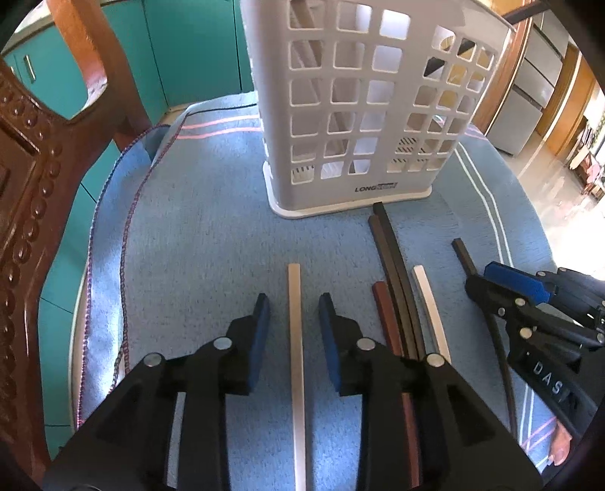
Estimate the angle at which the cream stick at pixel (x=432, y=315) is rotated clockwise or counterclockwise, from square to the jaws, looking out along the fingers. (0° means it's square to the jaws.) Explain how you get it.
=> Ends: upper (x=415, y=265); lower (x=446, y=365)
Axis, lower to upper (right, down, forward): (-0.22, -0.86, 0.46)
Fingers: (-0.05, -0.27, 0.96)
Result: counterclockwise by 16°
